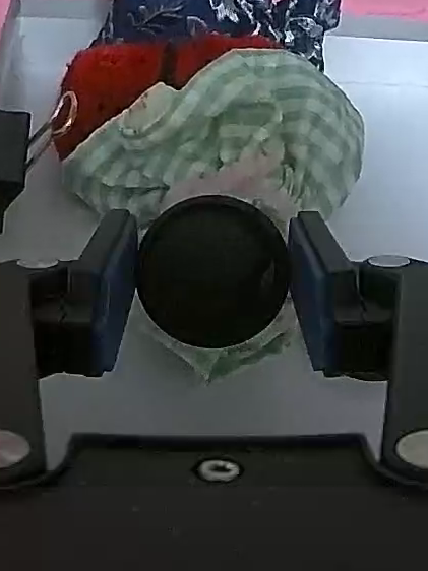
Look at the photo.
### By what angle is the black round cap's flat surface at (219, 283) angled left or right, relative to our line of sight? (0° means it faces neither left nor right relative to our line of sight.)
0 degrees.

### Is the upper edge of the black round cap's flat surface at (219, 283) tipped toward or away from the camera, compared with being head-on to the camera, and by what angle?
8 degrees toward.

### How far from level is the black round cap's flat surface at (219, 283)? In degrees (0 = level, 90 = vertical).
54 degrees.

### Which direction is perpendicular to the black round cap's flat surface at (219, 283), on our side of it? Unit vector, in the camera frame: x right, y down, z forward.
(-0.01, 0.14, -0.99)

